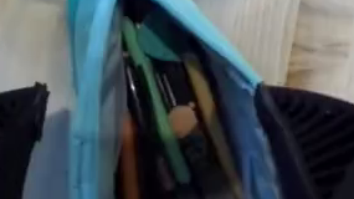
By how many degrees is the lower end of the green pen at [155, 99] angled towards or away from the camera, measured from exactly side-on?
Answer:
away by 4°
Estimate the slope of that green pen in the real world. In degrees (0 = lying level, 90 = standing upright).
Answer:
4°
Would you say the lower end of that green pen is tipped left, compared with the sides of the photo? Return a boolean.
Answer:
false
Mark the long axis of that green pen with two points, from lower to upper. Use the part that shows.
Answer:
[185, 184] and [125, 17]
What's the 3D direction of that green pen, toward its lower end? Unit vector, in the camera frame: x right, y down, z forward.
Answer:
x=0.34, y=0.94, z=0.07
